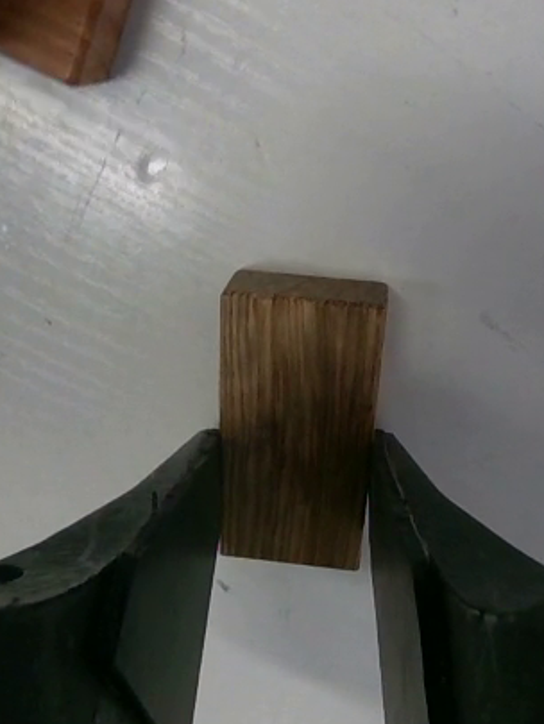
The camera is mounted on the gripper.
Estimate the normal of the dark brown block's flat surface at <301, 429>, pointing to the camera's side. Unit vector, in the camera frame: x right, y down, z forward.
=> (-0.15, 0.42, -0.89)
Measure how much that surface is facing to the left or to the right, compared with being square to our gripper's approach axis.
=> left by 5 degrees
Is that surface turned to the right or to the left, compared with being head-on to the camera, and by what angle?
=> left by 7 degrees
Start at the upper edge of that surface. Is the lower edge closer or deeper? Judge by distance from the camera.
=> deeper
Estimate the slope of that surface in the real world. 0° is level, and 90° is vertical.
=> 1 degree
